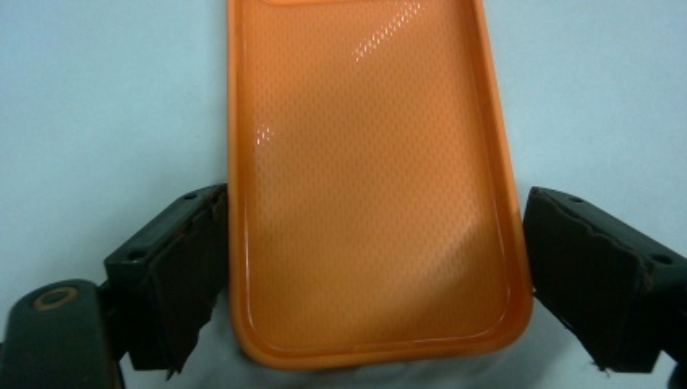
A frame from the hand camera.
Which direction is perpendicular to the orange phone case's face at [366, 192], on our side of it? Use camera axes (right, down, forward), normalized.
(-0.02, -0.20, -0.98)
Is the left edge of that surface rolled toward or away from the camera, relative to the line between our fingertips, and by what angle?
1 degree away.
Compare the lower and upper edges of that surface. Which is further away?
Upper.
